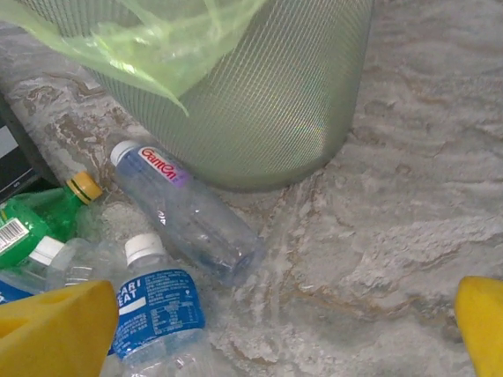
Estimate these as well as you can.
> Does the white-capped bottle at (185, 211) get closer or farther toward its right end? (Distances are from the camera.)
closer
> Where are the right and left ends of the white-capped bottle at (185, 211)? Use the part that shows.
(251, 272) and (116, 145)
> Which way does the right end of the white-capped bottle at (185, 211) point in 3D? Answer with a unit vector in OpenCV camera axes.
(0.72, 0.60, -0.35)
